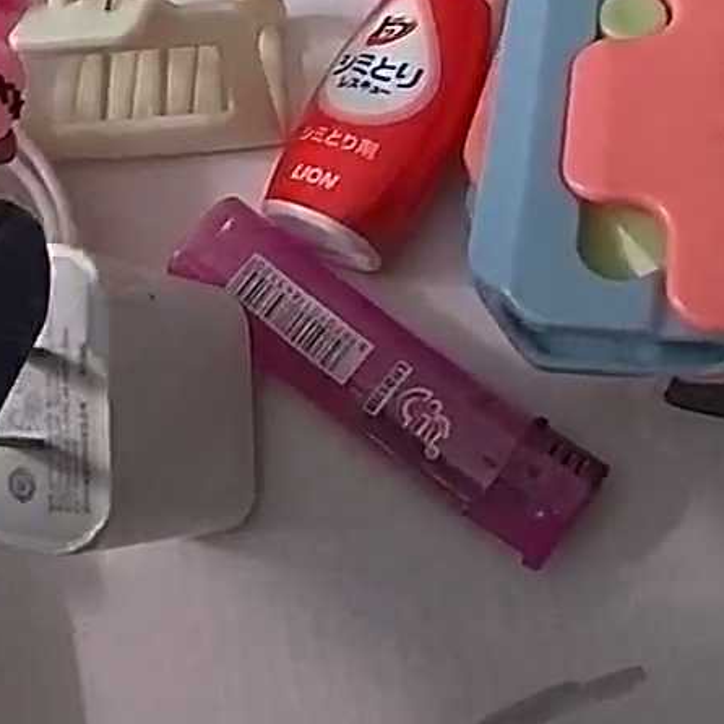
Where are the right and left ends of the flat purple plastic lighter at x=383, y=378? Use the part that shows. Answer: x=571, y=532 and x=205, y=213
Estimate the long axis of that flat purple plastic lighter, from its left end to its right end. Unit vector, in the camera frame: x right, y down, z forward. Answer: [0.72, 0.66, -0.24]
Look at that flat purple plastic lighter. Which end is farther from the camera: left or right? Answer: Left
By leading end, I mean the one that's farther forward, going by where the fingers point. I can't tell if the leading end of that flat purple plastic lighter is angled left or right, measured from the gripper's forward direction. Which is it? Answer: Left
